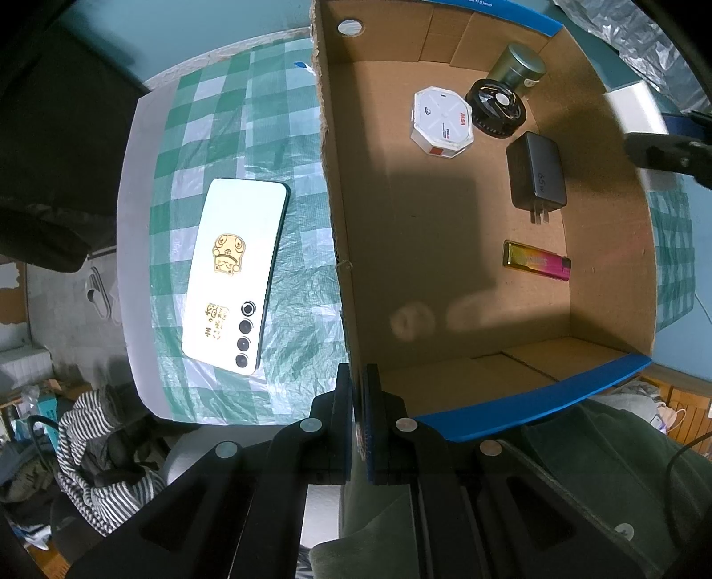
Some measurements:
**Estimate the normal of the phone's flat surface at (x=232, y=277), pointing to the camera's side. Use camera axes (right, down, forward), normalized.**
[0.02, 0.03, -1.00]

